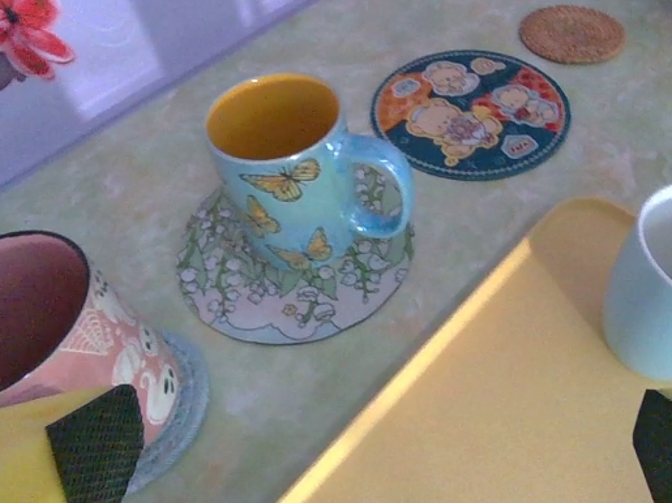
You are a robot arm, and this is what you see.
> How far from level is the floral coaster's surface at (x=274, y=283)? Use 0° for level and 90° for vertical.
0 degrees
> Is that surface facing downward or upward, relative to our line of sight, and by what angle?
up by 33 degrees
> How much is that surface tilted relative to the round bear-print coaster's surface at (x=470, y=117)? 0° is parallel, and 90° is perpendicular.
0 degrees
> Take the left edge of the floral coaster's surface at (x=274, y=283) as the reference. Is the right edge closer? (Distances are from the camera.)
yes
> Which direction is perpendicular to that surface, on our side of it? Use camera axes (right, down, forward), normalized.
[-0.12, -0.58, -0.81]
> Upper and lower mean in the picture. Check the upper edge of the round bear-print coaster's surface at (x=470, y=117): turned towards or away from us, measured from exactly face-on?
away
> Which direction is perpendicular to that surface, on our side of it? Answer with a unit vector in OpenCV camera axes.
[-0.13, -0.58, -0.81]
